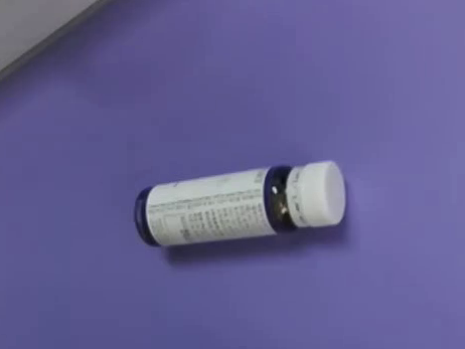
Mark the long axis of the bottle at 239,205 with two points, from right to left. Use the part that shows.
345,190 and 135,220
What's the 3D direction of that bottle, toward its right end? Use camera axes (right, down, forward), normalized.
[0.89, -0.14, -0.43]
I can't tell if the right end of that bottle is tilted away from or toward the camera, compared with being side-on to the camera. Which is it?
toward
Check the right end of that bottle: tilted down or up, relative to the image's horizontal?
up
